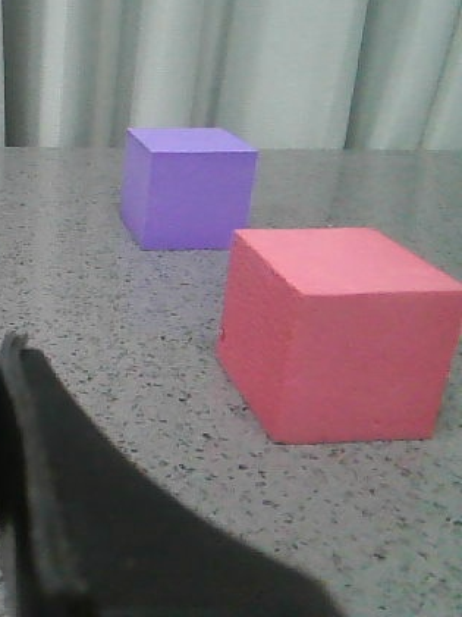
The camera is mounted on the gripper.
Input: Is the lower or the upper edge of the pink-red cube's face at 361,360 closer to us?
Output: the upper edge
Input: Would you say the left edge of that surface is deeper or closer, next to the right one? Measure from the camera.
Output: closer
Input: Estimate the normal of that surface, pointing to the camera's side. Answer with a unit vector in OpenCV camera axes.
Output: x=0.35, y=0.45, z=-0.82
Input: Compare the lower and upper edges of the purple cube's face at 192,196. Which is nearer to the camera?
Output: the upper edge
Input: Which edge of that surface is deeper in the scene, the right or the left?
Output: the right edge
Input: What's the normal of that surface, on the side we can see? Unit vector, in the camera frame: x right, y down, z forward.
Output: x=0.32, y=0.45, z=-0.83
